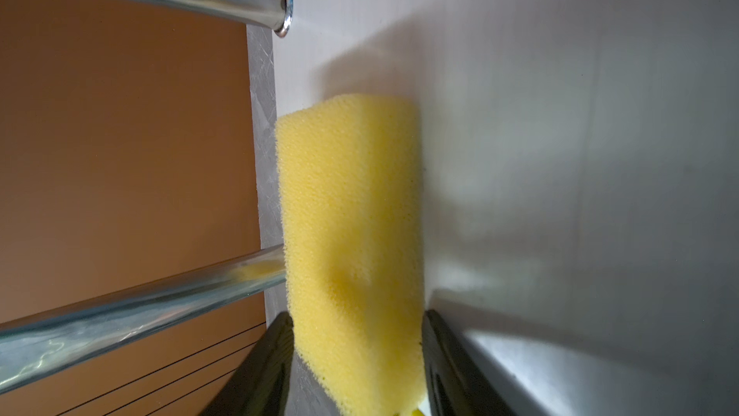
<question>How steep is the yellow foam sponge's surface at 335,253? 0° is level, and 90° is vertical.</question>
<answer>5°</answer>
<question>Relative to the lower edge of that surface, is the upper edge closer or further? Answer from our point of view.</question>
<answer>closer</answer>
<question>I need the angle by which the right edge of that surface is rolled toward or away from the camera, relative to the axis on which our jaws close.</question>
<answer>48° toward</answer>
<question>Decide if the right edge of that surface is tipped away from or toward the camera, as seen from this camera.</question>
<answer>toward</answer>
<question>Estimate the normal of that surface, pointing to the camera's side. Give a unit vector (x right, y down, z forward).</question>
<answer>x=-0.71, y=0.16, z=-0.69</answer>
